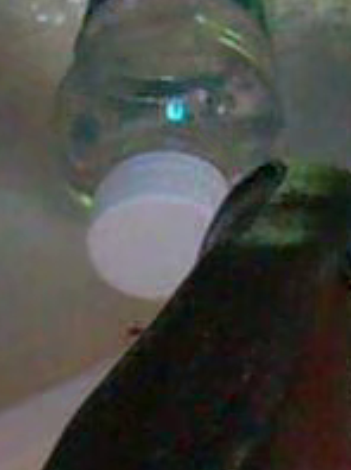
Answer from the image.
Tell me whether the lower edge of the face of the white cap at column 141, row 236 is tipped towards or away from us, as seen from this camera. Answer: Away
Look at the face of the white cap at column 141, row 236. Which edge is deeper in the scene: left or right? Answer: The left edge
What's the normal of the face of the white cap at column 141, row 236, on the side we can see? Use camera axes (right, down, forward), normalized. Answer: (-0.12, 0.24, -0.96)
